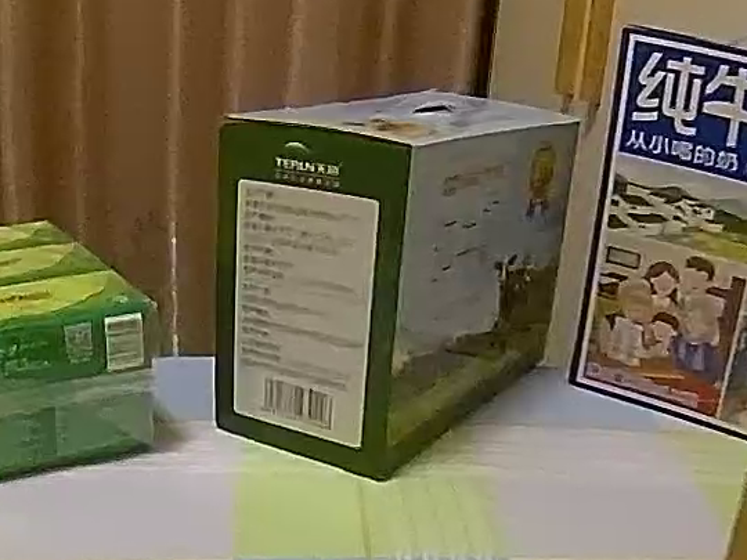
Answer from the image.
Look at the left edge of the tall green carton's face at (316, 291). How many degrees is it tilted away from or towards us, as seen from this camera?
33 degrees away
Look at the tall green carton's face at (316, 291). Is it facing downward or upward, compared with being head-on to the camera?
Down
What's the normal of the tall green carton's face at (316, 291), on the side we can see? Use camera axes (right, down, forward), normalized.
(-0.48, 0.20, -0.85)
